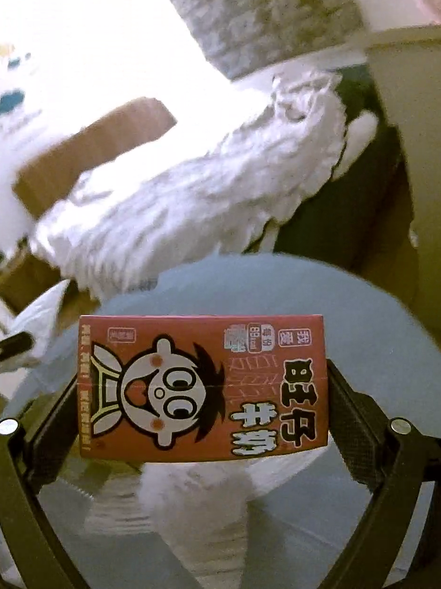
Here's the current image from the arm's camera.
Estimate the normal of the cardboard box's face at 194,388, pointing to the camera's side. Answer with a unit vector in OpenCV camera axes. x=0.12, y=-0.30, z=-0.95
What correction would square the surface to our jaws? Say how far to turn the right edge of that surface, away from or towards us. turn it towards us by 3°
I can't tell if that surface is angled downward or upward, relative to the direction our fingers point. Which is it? upward
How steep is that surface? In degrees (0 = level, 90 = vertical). 45°
